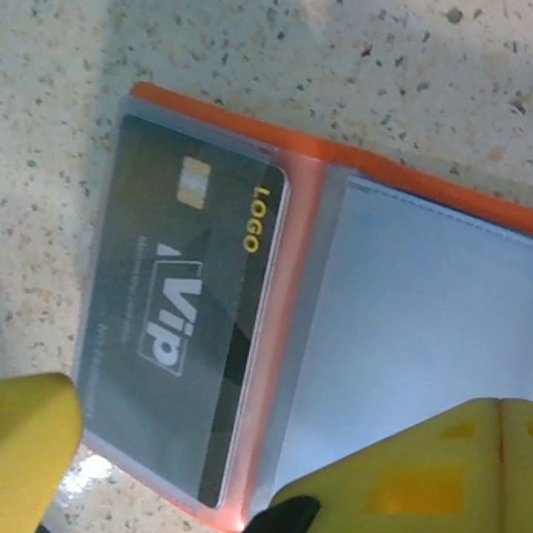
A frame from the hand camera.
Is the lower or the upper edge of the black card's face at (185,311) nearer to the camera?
the upper edge
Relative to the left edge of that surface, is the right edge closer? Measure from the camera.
yes
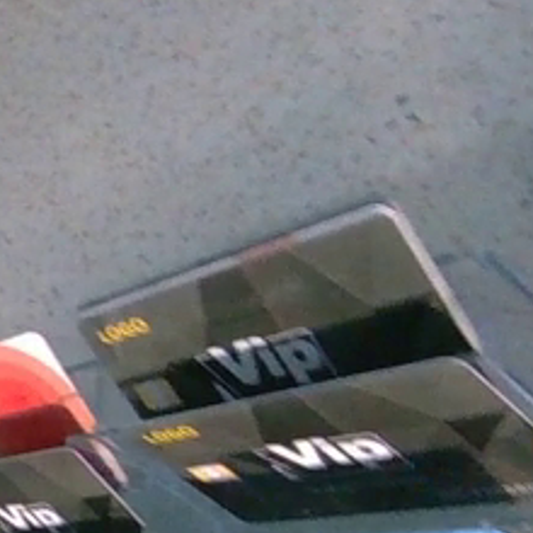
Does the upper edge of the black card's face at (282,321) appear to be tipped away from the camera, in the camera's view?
no
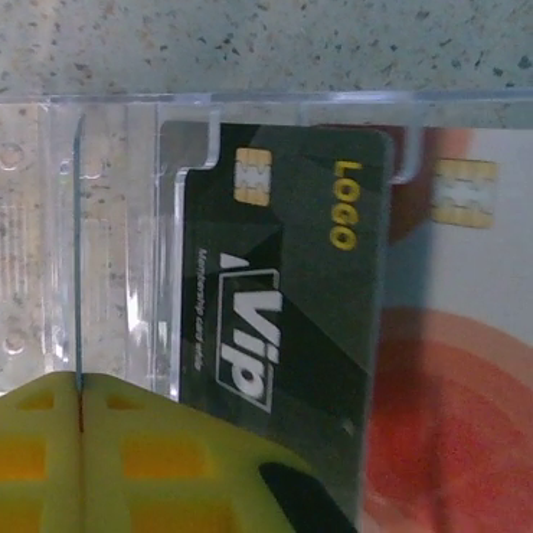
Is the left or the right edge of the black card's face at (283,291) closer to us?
the right edge
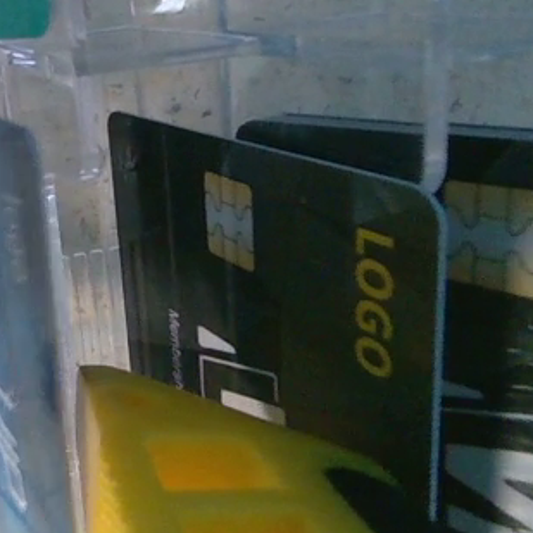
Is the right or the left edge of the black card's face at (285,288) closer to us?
the right edge
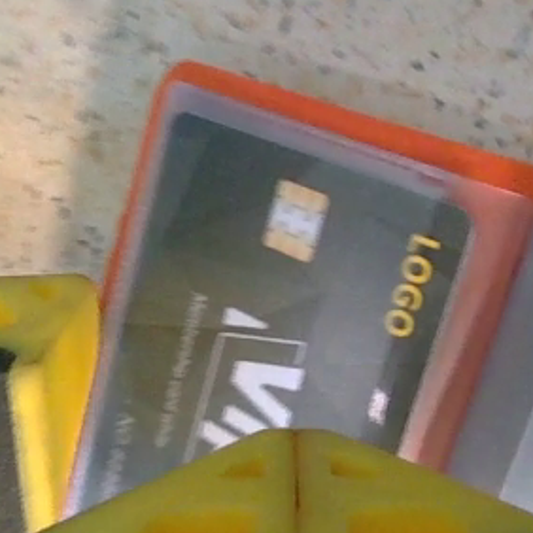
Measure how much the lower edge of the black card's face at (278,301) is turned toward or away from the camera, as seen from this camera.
away from the camera by 5°
